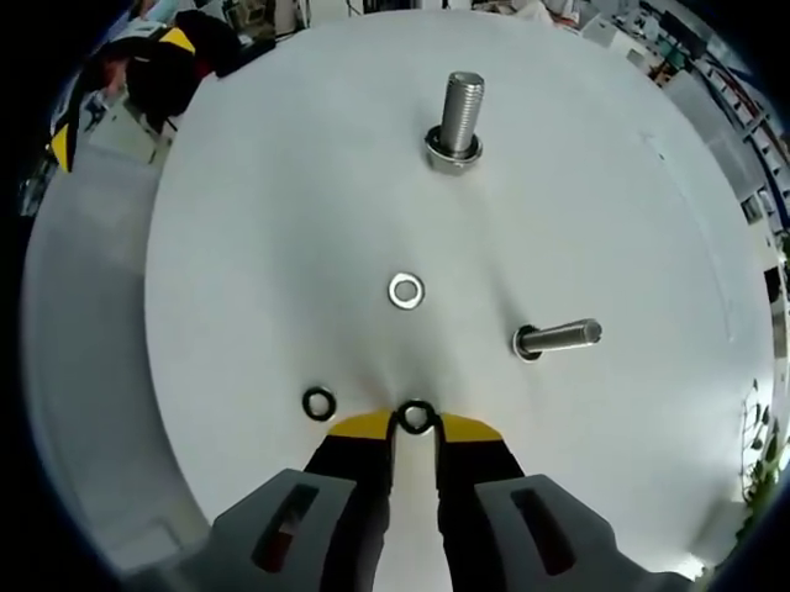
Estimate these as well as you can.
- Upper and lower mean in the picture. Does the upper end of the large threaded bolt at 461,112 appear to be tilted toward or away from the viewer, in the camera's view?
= toward the viewer
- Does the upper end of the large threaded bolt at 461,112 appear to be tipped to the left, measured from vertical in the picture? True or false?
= false
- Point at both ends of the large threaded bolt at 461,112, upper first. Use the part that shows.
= 468,71 and 452,153
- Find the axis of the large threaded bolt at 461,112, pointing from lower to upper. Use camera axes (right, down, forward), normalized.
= x=-0.03, y=-0.29, z=-0.96
